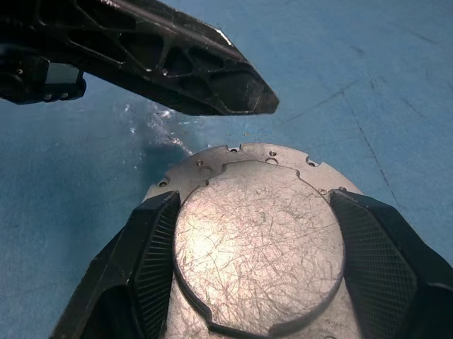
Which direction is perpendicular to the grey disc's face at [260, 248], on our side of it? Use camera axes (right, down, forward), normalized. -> x=0.01, y=-0.64, z=-0.76
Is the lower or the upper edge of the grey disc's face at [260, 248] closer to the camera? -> the lower edge
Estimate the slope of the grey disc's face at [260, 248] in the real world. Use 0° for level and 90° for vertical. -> 7°
